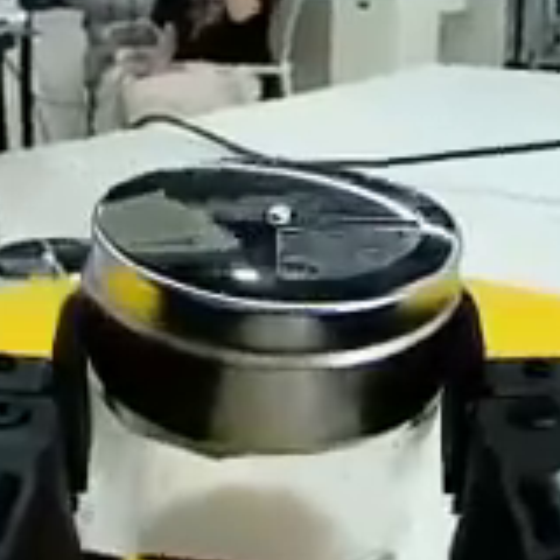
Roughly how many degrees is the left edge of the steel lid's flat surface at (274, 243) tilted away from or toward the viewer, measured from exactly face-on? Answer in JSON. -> {"direction": "toward", "degrees": 7}
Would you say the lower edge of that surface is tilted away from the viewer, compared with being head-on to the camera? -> nope
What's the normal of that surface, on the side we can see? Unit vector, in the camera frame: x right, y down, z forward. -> [0.06, -0.84, -0.54]
